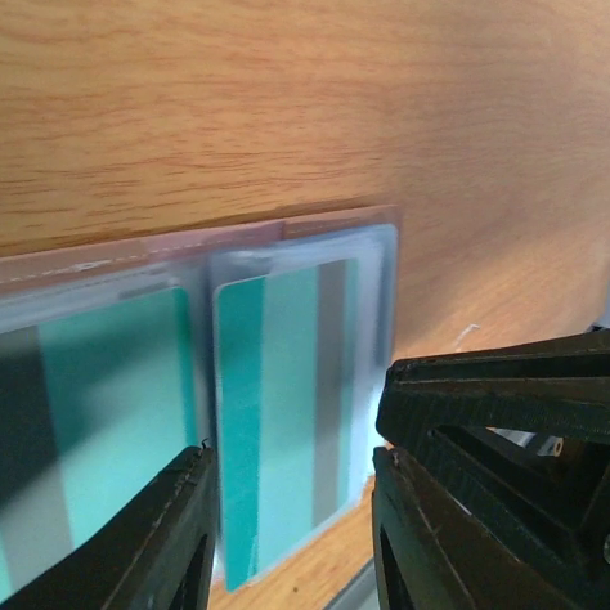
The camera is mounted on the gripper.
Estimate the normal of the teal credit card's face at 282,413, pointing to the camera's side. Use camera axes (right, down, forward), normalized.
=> (0.73, 0.18, -0.66)
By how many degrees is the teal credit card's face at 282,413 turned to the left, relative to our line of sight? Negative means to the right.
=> -48
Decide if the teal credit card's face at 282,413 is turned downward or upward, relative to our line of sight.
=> Down
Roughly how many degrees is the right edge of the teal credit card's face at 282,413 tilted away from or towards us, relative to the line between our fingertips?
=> Away by 47 degrees
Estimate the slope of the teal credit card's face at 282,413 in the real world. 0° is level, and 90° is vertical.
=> 2 degrees
